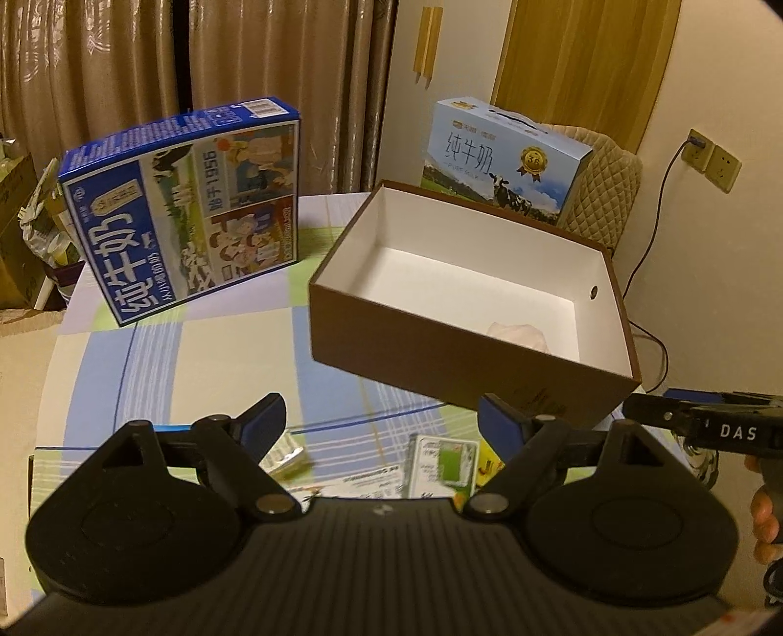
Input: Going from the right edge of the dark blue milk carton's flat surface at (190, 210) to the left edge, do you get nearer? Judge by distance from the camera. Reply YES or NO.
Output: YES
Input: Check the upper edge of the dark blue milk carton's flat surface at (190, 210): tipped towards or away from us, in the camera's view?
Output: towards us
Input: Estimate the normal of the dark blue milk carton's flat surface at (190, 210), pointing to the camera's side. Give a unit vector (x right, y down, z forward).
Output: (0.58, 0.66, -0.48)
